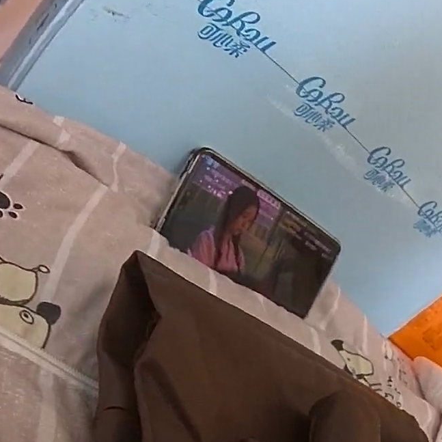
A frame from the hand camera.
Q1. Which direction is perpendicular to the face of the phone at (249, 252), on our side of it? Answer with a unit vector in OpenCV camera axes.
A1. [0.57, 0.14, -0.81]

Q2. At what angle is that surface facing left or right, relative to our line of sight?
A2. 38 degrees right

